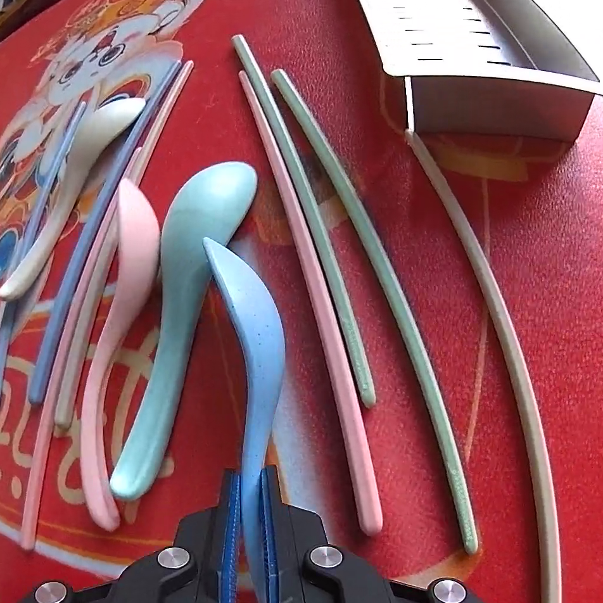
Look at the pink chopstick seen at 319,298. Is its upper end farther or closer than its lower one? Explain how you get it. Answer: Ends: upper 241,71; lower 374,534
Axis, lower to upper (right, down, forward): [-0.23, -0.90, 0.38]
Result: Farther.
